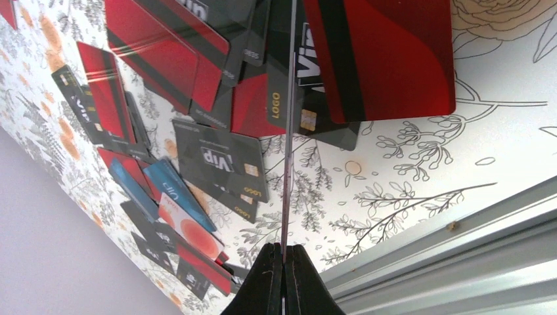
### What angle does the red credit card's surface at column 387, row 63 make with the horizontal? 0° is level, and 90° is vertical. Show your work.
Normal (right, down, forward): (-0.53, 0.49, -0.69)
Up: (-0.53, 0.49, -0.69)
Result: 0°

